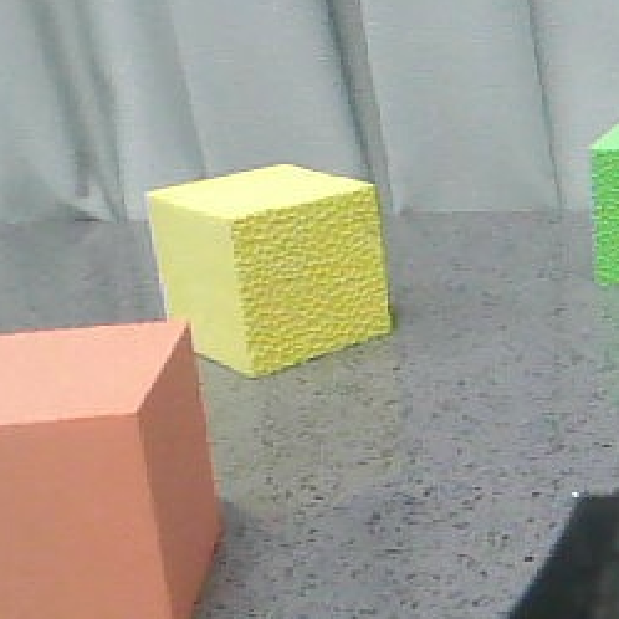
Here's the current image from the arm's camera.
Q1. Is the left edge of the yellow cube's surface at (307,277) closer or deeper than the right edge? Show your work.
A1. Normal (right, down, forward): [0.52, 0.21, -0.83]
Result: Closer

